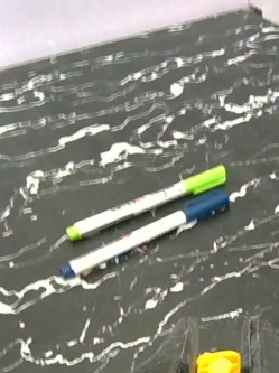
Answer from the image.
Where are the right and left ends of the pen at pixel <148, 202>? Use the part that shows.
<226, 172> and <66, 233>

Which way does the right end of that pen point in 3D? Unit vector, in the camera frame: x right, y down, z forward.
[0.89, -0.34, 0.30]

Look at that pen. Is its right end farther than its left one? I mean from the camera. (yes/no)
Yes

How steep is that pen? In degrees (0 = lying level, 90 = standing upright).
1 deg

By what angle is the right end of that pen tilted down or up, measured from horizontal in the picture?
21 deg up

